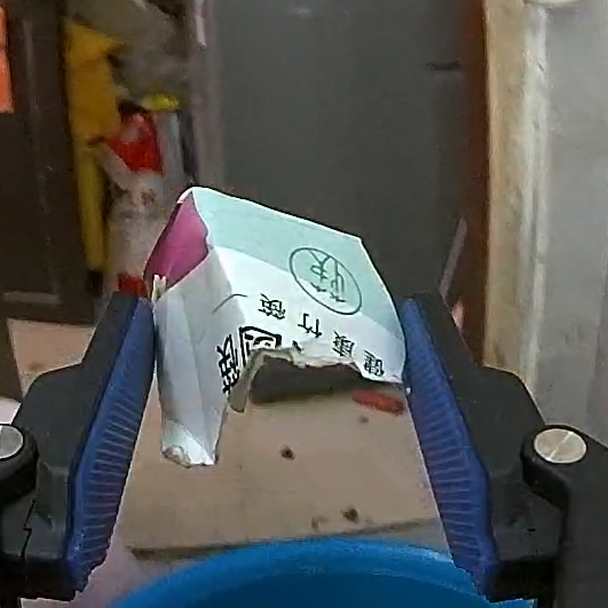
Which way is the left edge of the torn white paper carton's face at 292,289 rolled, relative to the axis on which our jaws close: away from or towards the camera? towards
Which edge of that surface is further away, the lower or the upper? upper
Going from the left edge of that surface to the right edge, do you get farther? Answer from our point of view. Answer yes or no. yes
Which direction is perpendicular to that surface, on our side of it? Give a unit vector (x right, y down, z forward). x=0.41, y=-0.65, z=-0.64
